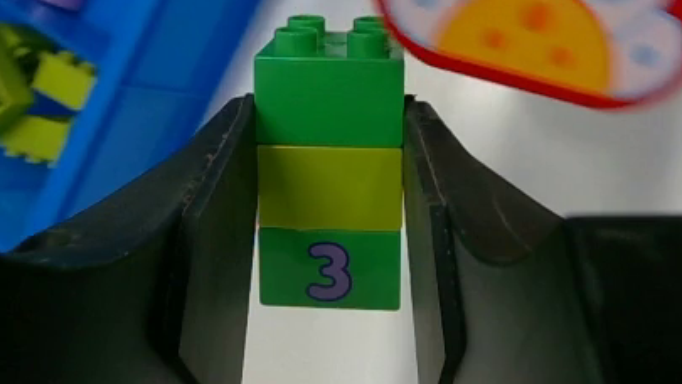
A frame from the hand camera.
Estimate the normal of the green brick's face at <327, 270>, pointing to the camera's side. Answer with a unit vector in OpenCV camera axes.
(-0.09, 0.40, -0.91)

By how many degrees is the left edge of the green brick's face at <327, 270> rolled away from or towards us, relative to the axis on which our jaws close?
3 deg away

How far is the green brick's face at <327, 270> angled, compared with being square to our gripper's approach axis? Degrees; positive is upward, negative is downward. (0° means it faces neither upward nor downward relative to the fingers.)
40

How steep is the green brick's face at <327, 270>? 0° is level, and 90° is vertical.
25 deg

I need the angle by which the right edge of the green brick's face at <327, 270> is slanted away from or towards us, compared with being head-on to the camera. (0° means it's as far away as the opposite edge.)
7 deg towards

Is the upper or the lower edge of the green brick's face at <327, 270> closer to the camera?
upper

